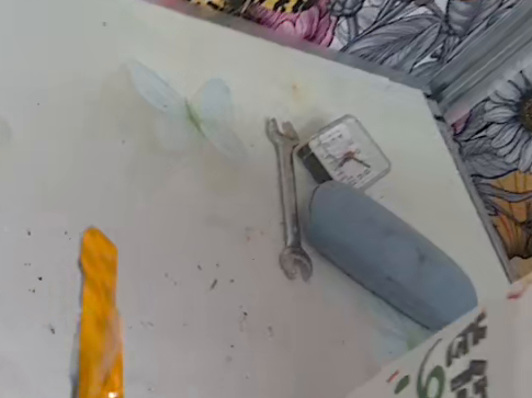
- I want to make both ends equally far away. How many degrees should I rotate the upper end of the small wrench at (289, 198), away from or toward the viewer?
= Turn it 41° toward the viewer
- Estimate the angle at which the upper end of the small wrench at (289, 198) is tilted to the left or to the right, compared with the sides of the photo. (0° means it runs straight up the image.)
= 5° to the left
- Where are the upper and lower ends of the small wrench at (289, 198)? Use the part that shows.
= (282, 117) and (296, 280)
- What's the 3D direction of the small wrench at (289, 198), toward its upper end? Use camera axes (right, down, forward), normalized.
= x=-0.05, y=-0.76, z=0.65
